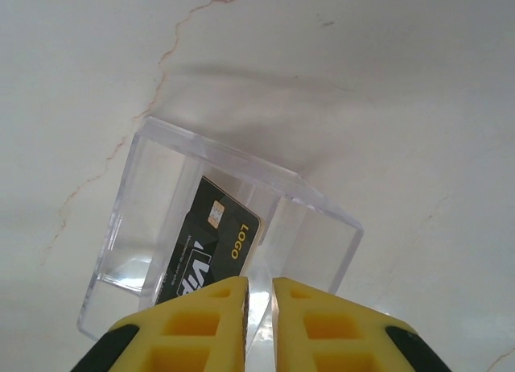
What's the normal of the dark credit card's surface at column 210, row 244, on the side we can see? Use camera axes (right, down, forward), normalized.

(-0.62, -0.06, -0.78)

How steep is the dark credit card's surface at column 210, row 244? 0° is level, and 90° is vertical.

36 degrees

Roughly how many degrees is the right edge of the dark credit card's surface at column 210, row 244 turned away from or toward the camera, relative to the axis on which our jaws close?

toward by 38 degrees

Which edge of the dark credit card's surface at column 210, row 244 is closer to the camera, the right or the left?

right

